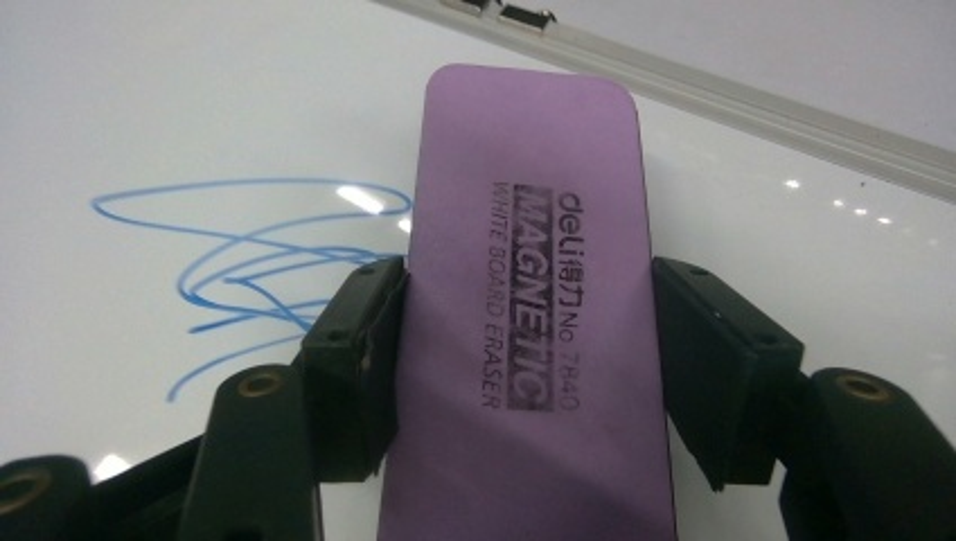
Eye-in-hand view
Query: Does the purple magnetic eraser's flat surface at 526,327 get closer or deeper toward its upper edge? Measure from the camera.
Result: Deeper
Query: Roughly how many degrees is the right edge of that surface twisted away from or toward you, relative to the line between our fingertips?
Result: 0°
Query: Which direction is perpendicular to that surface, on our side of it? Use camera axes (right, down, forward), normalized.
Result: x=0.02, y=-0.36, z=-0.93
